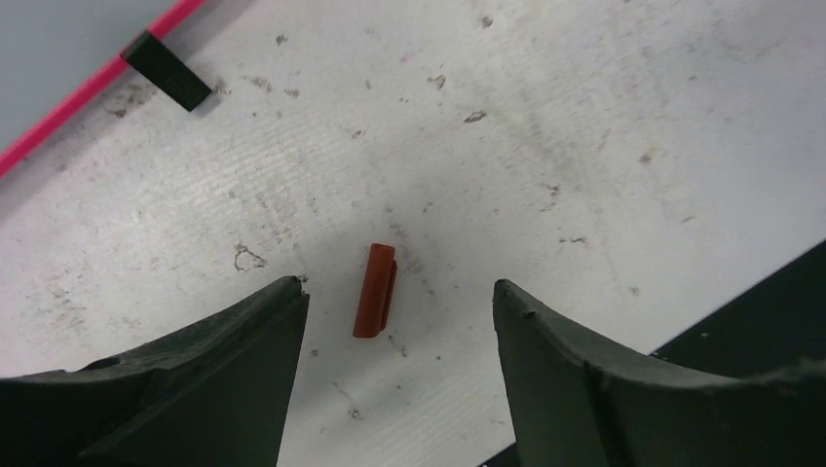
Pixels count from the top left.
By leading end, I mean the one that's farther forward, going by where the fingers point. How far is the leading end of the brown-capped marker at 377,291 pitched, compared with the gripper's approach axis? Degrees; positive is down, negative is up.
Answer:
-43
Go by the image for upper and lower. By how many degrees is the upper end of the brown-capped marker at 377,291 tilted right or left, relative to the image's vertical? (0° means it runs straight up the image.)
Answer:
10° right
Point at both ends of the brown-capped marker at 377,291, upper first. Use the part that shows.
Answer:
385,245 and 368,339
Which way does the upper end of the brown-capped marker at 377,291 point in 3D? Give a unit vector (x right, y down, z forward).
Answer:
[0.18, -0.98, -0.04]
